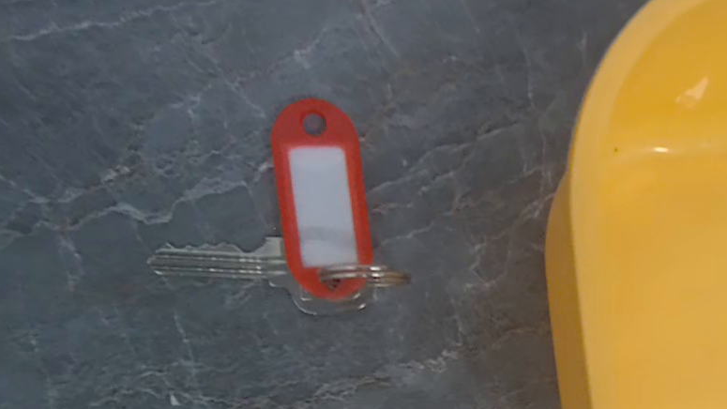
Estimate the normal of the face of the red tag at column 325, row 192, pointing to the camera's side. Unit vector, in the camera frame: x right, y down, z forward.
x=-0.02, y=-0.27, z=-0.96
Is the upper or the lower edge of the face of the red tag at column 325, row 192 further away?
Upper
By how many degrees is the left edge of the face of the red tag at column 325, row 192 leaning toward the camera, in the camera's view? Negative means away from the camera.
-4
